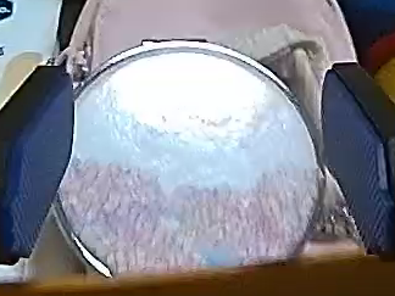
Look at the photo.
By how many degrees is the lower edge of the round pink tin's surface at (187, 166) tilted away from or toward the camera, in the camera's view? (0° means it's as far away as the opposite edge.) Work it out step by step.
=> Normal (right, down, forward): [0.12, -0.35, -0.93]
Result: Toward by 19 degrees
